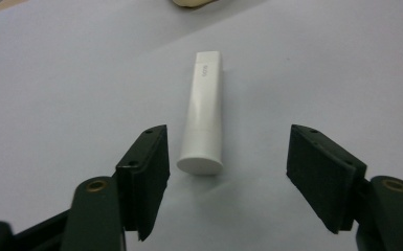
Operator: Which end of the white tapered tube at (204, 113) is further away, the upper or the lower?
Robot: Upper
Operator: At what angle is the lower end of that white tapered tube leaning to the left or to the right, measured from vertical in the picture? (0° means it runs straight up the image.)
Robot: 4 degrees left
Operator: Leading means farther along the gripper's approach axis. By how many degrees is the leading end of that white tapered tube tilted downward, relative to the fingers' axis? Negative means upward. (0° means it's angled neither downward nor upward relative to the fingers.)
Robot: -41
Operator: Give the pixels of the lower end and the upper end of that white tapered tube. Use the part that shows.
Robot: (200, 174) and (208, 51)
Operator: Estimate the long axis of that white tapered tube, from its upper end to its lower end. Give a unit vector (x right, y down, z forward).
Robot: (-0.06, 0.85, -0.52)
